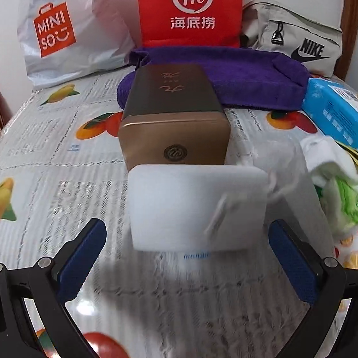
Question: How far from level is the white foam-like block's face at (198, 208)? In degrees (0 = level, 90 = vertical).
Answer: 58°

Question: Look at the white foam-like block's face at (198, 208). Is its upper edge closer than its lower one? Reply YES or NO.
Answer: YES

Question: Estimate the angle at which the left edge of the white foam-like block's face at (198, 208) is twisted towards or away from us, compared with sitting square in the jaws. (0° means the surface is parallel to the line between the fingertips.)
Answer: 2° towards

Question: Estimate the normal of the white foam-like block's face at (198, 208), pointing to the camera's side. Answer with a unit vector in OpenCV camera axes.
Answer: [0.01, 0.33, -0.94]

